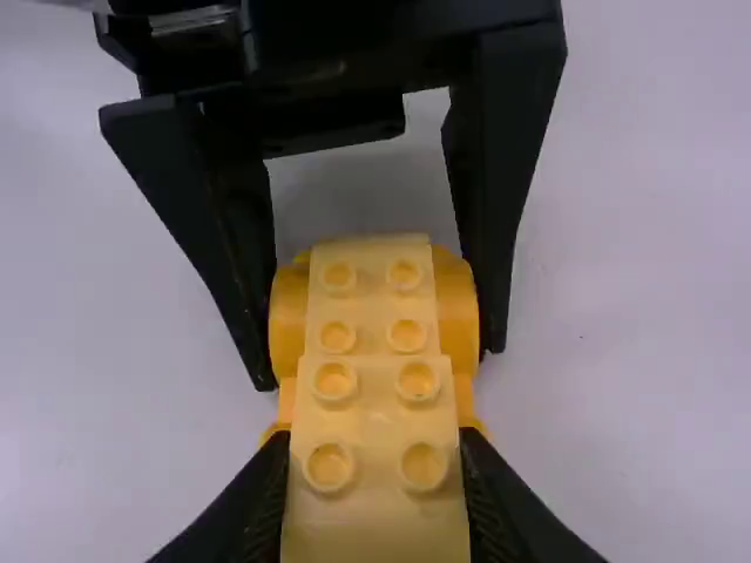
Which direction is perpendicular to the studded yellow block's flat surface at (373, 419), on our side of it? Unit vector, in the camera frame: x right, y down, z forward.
x=-0.03, y=-0.63, z=-0.77
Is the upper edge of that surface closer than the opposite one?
no
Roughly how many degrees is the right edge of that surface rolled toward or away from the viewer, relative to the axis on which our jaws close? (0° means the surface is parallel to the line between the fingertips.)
toward by 1 degree
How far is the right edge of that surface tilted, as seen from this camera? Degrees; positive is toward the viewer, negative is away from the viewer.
2
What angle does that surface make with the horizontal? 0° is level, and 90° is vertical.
9 degrees
